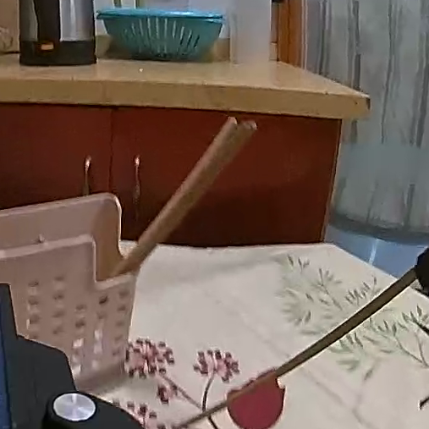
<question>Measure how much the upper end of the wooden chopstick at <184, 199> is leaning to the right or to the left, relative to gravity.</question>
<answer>31° right.</answer>
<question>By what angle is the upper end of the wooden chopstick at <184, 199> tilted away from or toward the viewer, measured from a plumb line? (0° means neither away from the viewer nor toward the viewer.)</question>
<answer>12° toward.</answer>
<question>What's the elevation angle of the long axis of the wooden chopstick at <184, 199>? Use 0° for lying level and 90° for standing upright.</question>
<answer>58°.</answer>
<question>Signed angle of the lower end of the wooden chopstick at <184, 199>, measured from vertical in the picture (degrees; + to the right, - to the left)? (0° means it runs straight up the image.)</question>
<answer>-39</answer>
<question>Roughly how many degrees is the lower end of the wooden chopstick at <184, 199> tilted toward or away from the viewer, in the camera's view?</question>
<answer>28° away.</answer>
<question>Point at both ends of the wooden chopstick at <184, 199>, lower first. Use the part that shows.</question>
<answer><117, 277> and <247, 117></answer>
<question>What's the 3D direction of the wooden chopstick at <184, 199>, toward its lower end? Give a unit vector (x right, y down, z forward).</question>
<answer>x=-0.60, y=0.67, z=0.43</answer>
